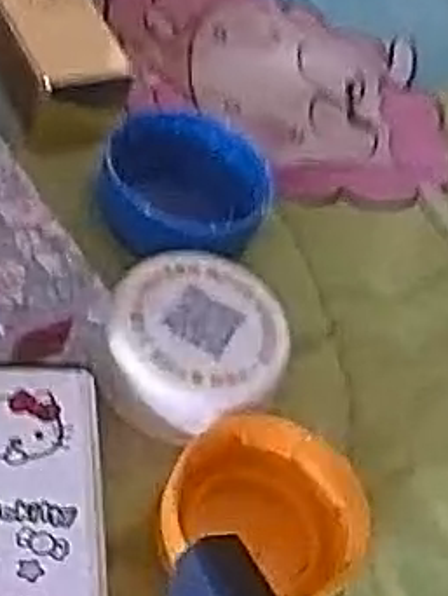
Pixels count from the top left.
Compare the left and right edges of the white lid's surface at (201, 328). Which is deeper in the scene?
Right
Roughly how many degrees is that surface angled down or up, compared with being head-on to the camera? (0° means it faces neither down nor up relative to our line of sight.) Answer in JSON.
{"direction": "up", "degrees": 39}
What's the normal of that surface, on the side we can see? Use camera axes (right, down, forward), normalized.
(0.27, -0.63, -0.73)
